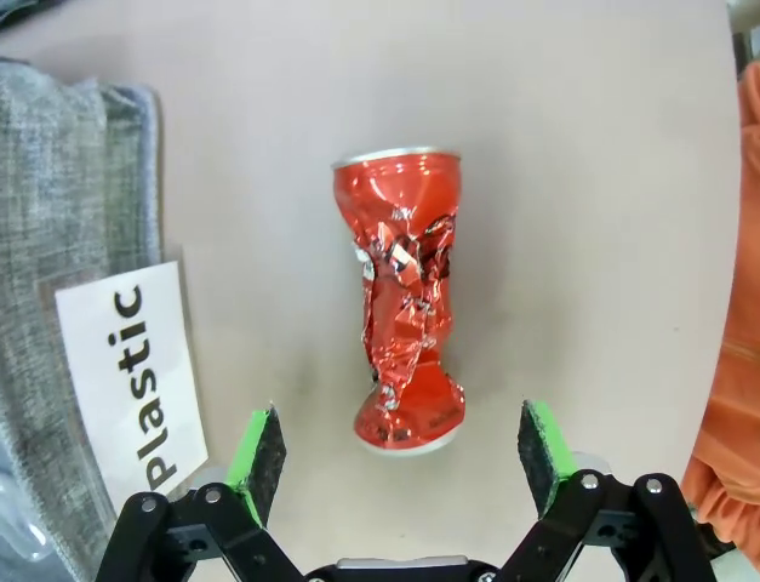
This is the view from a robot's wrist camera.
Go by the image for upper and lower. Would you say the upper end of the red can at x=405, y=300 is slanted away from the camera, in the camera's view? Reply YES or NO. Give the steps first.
Ends: upper x=389, y=151; lower x=420, y=449
Axis, lower to upper (right, down, forward): x=-0.12, y=-0.96, z=-0.26
Result: NO

